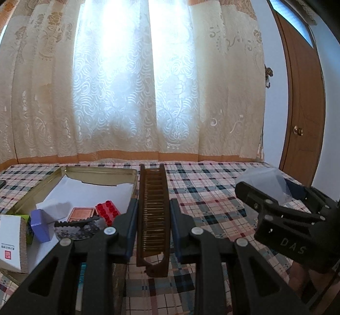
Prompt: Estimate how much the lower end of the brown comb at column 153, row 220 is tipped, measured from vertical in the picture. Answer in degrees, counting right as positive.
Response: -1

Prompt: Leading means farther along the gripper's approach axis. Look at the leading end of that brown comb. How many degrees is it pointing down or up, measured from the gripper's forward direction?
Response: Up by 29 deg.

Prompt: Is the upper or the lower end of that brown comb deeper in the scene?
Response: Upper.

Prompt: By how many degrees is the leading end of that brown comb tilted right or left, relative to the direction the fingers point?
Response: Right by 2 deg.

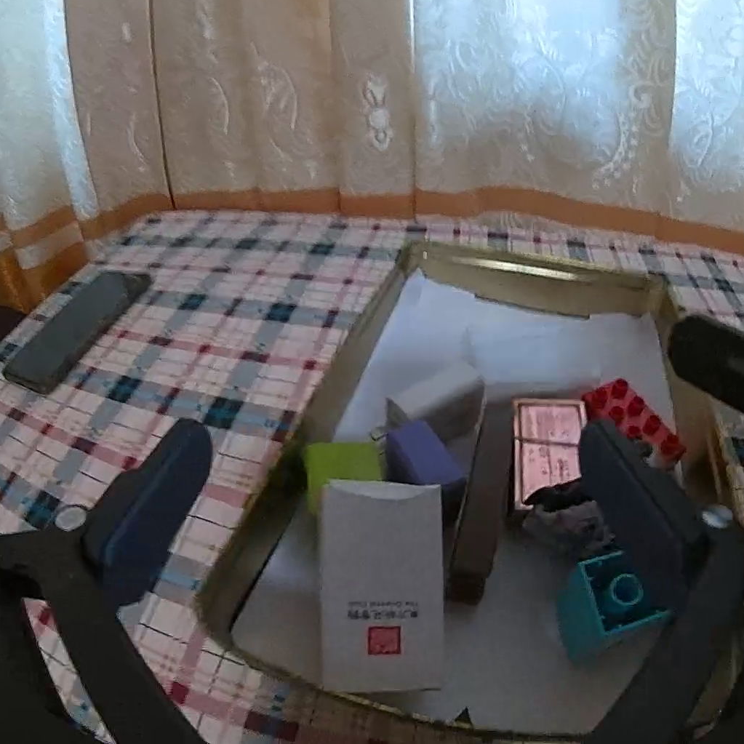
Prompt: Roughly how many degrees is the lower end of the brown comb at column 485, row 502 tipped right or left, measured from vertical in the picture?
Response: Left by 11 deg.

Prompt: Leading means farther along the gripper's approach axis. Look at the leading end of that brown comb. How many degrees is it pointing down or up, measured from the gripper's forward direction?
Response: Up by 15 deg.

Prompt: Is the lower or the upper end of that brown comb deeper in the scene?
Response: Upper.

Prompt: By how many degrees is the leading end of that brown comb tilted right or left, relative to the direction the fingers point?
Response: Right by 18 deg.

